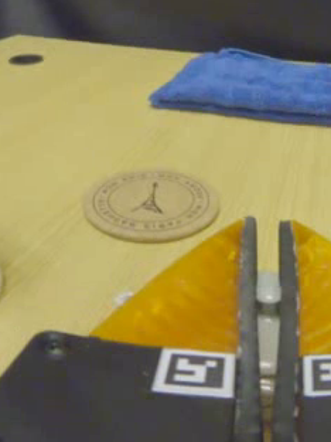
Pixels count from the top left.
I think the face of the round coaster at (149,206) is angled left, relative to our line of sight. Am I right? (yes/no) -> Yes
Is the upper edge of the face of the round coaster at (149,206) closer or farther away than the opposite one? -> Farther away
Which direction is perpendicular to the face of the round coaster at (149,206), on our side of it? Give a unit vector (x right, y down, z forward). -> (-0.08, -0.77, -0.63)
